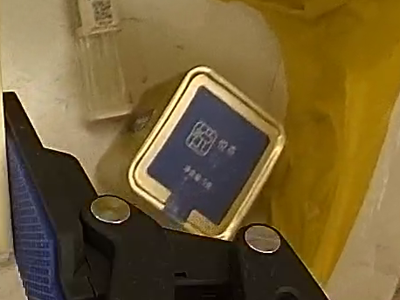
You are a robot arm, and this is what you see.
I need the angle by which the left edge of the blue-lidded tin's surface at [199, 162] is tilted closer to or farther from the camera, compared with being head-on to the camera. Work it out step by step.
Normal (right, down, forward): (0.35, -0.01, -0.94)
Result: 21 deg closer to the camera.
